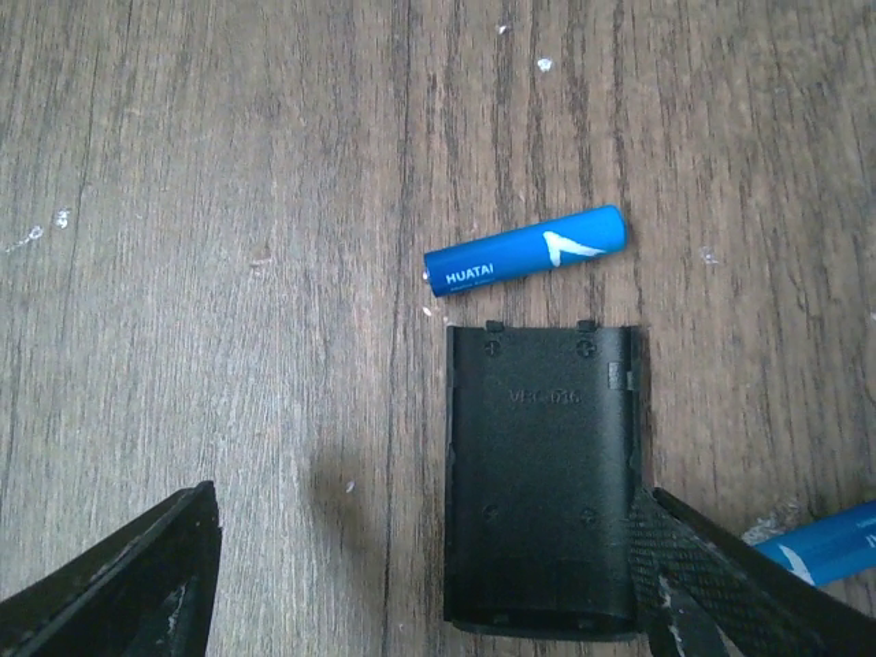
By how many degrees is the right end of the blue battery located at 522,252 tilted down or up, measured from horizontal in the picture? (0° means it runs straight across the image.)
14° up

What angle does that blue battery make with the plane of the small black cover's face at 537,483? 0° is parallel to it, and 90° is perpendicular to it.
3°

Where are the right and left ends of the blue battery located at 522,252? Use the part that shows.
625,227 and 426,276

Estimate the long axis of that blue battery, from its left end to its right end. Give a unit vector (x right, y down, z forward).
x=0.97, y=-0.23, z=-0.08

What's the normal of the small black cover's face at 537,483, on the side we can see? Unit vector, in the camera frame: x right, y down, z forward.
x=-0.16, y=-0.15, z=-0.98

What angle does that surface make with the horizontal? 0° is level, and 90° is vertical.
3°

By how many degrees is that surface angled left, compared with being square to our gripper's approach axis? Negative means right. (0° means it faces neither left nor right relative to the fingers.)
10

